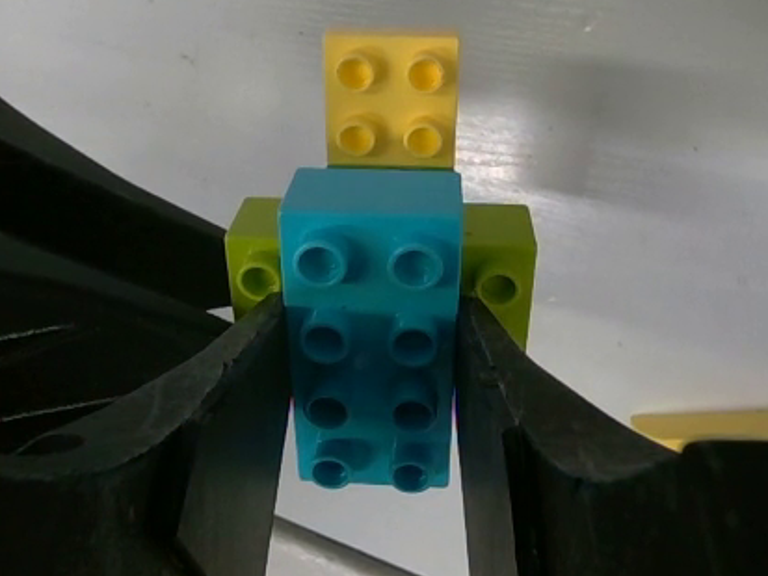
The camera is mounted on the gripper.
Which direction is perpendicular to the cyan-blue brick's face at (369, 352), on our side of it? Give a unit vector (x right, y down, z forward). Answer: x=-0.05, y=0.50, z=-0.86
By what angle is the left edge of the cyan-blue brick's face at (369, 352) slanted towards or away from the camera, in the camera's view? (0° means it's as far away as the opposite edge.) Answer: away by 5°
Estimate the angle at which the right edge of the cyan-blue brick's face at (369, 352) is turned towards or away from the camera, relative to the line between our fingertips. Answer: towards by 1°
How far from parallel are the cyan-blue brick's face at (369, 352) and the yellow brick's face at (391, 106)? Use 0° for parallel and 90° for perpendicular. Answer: 2°
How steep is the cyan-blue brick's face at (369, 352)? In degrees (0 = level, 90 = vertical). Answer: 22°
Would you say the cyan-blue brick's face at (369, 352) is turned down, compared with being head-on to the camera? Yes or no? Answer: yes
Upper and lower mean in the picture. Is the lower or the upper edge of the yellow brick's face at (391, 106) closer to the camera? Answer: upper
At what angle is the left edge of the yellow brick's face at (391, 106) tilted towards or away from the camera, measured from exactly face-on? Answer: 0°
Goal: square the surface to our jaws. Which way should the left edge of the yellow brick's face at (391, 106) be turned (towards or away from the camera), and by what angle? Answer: turn it away from the camera by 1°
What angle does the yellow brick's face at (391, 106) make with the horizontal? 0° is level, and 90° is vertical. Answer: 24°
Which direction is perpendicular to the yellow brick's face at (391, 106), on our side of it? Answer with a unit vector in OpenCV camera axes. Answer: x=-0.01, y=0.49, z=-0.87
